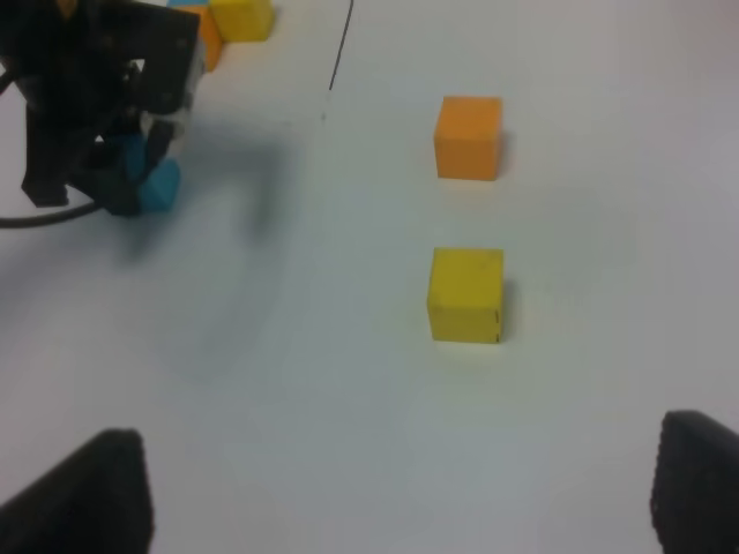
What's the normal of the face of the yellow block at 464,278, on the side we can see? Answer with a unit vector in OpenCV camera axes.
(-0.14, -0.56, -0.81)
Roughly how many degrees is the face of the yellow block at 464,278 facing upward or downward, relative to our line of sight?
34° up.
